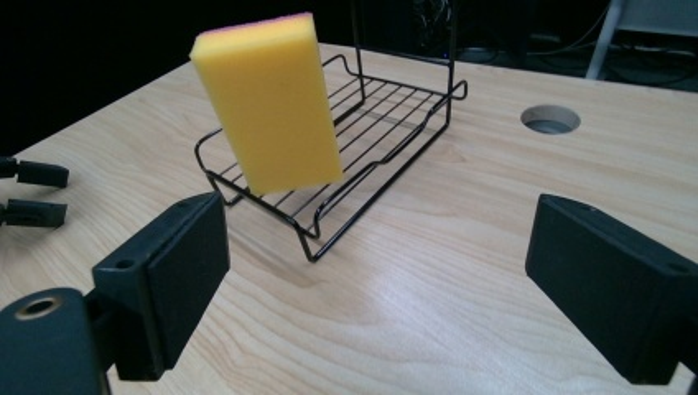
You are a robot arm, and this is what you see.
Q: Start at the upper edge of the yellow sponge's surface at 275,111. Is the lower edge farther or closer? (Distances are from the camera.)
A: Farther
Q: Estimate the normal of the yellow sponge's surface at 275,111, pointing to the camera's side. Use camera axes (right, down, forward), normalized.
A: x=0.07, y=0.67, z=-0.73
